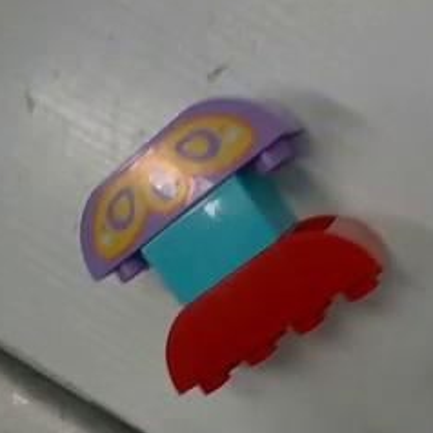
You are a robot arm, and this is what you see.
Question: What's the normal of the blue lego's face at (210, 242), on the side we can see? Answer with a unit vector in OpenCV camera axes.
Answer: [-0.28, 0.15, -0.95]

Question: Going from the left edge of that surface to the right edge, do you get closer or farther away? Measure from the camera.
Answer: closer

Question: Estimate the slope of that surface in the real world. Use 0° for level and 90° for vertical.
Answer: 2°

